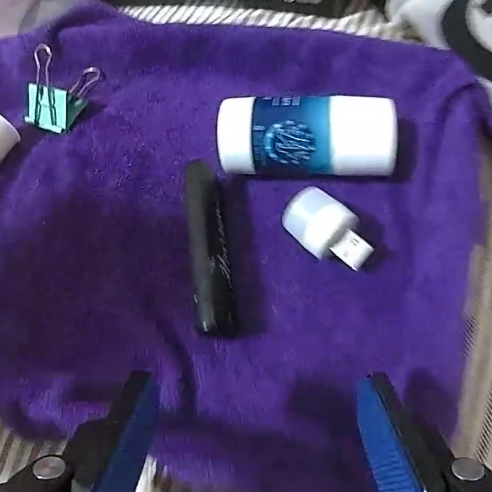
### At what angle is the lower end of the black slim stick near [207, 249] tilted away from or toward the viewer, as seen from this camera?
28 deg toward

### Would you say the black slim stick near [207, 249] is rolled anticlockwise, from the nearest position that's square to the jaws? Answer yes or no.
Yes

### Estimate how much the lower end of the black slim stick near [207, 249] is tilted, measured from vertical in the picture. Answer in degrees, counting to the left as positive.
-6

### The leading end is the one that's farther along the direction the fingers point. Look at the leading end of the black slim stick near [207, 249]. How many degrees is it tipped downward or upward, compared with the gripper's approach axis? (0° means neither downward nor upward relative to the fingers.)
51 deg up

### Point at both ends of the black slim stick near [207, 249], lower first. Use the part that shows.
[217, 338] and [198, 160]

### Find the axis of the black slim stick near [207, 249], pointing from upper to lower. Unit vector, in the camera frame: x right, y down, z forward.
x=0.14, y=0.88, z=-0.45

